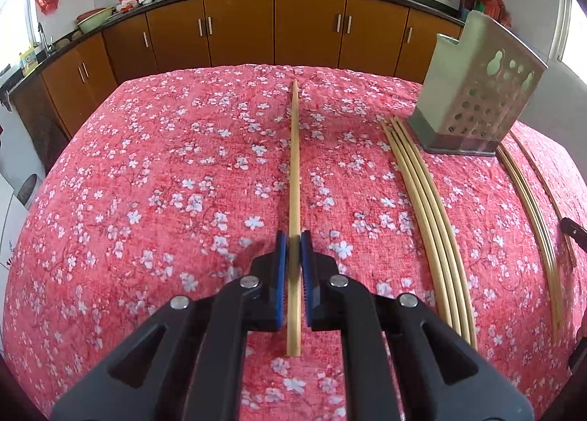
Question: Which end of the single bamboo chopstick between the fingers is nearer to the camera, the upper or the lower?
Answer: the lower end

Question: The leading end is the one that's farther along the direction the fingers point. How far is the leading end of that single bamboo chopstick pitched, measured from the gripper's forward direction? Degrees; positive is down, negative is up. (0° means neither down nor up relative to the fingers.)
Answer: -36

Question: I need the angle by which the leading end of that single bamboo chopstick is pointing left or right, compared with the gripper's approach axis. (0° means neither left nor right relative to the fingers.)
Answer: right by 1°

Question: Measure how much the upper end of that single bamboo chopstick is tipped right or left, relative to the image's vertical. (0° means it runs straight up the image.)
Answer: 0°

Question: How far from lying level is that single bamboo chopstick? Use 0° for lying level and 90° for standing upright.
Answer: 0°

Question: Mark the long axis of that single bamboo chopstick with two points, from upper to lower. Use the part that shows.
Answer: [295, 80] and [293, 357]

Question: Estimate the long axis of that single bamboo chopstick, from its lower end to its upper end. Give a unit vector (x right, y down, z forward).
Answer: x=0.01, y=-0.85, z=0.52

